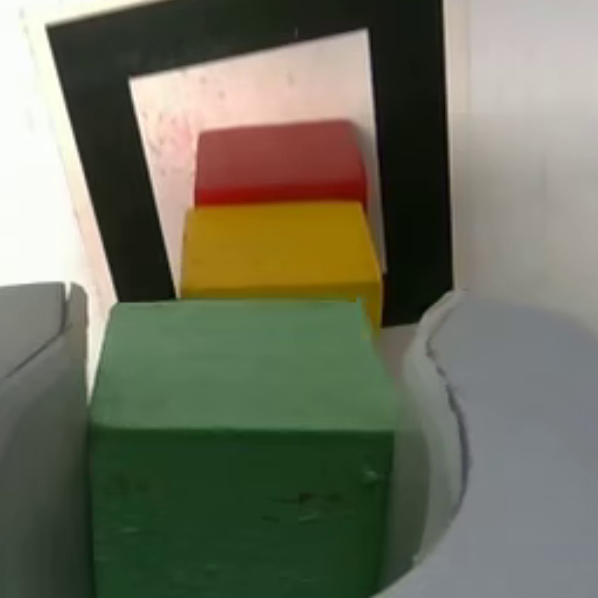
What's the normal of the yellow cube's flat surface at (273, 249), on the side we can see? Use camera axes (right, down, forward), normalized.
[-0.01, -0.86, -0.51]
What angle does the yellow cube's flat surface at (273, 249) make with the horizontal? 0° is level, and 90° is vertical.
90°
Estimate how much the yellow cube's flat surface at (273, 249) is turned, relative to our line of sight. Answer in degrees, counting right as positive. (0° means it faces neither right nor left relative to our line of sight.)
-3
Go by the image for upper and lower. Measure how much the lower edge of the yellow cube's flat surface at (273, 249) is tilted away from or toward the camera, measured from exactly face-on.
62° toward
